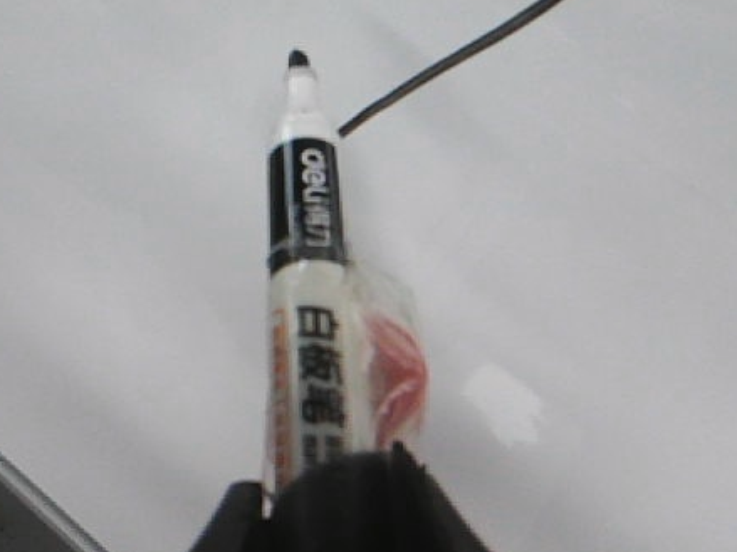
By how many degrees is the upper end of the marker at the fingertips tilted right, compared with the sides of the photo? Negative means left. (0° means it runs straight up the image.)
-2
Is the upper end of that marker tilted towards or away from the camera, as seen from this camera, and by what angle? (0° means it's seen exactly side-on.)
39 deg away from the camera
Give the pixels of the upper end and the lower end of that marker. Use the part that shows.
x=299, y=51 and x=314, y=491
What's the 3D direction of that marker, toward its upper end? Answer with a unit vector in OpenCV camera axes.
(-0.07, -0.81, 0.59)
